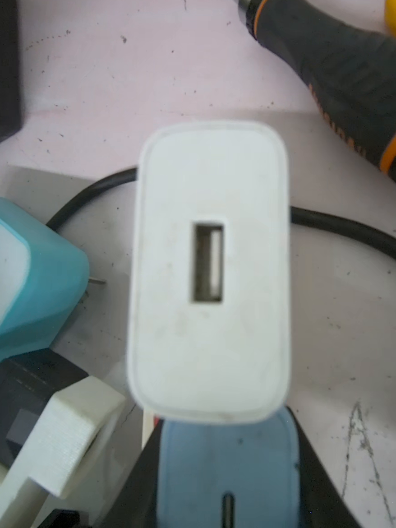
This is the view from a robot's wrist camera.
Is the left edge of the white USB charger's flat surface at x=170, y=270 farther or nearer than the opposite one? farther
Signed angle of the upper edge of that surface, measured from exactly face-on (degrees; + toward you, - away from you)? -8
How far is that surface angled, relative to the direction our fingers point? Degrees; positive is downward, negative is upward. -37
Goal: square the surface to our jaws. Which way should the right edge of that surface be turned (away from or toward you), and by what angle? turn it away from me by 4 degrees
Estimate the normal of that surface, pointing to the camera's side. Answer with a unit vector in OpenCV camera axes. [-0.15, -0.15, -0.98]
